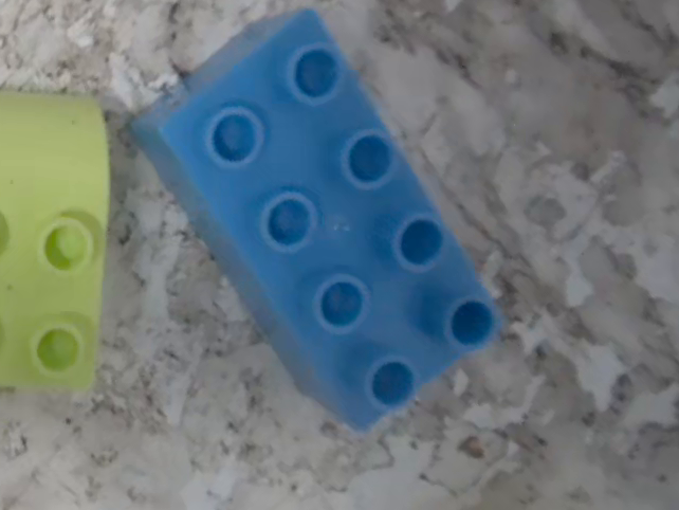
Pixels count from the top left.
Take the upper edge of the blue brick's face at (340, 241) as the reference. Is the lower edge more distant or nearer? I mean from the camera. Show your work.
Normal (right, down, forward): x=0.52, y=0.15, z=-0.84
Result: More distant

